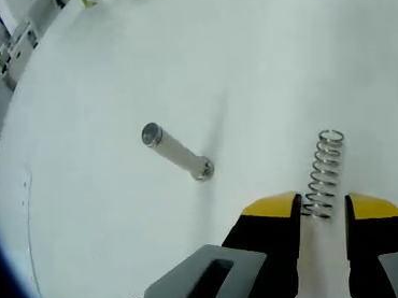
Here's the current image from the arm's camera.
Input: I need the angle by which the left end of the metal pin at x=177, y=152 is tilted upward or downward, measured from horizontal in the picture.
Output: up by 34°
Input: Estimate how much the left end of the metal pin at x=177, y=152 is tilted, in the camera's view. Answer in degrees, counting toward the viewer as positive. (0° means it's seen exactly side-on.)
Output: 53
